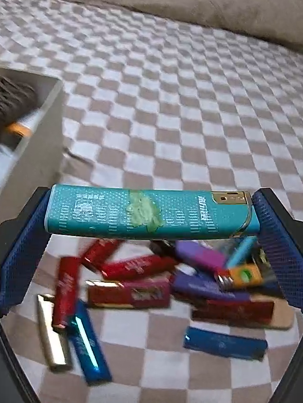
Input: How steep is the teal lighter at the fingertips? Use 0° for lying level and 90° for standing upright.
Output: 5°
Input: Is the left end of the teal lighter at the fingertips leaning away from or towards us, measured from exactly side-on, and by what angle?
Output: 4° towards
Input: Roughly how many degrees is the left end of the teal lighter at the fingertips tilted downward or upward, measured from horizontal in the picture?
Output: 2° up
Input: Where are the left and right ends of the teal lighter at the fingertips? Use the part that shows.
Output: <45, 206> and <259, 215>
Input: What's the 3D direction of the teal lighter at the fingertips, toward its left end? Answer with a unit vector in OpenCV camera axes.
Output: [-1.00, -0.04, -0.06]
